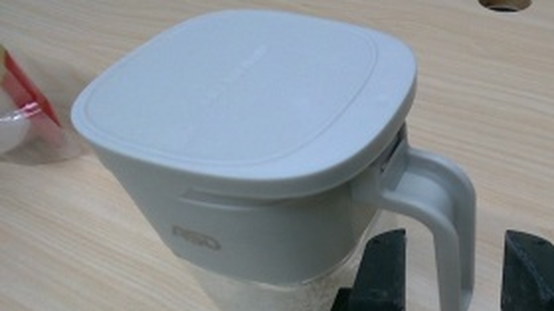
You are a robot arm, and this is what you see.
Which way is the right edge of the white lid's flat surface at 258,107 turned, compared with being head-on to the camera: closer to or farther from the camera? closer
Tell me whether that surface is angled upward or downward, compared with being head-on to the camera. up
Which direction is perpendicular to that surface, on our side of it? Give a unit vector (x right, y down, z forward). (-0.24, -0.73, -0.64)
